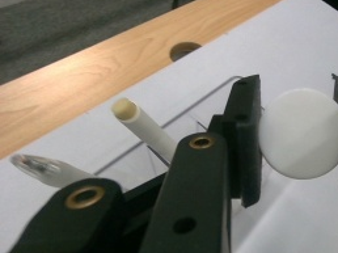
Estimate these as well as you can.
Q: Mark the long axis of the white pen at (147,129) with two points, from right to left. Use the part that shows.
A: (176,155) and (116,102)
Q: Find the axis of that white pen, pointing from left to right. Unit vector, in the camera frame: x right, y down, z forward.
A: x=0.45, y=0.48, z=0.75
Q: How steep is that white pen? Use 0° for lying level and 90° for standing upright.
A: 69°
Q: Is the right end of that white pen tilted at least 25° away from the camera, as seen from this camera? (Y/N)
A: Y
